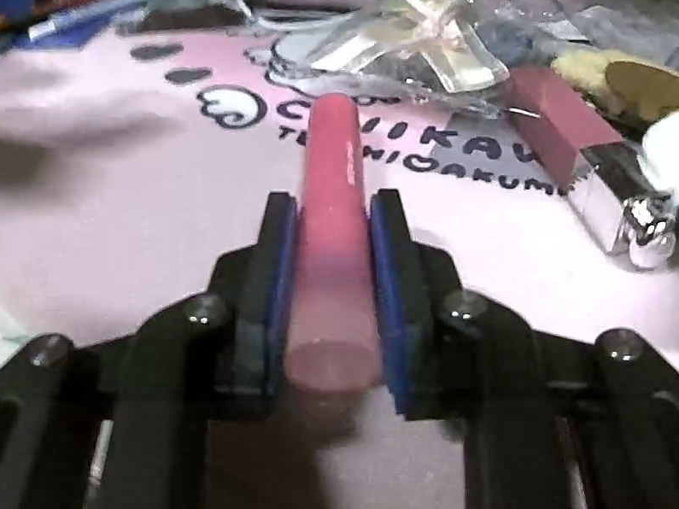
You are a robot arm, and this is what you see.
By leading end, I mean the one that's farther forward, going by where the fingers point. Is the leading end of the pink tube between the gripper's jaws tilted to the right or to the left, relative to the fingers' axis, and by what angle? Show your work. Ends: upper x=334, y=94; lower x=332, y=394
Axis, lower to upper (right, down, forward): x=0.00, y=-0.69, z=0.72
Fingers: x=-0.01, y=-0.57, z=0.82
Result: 0 degrees
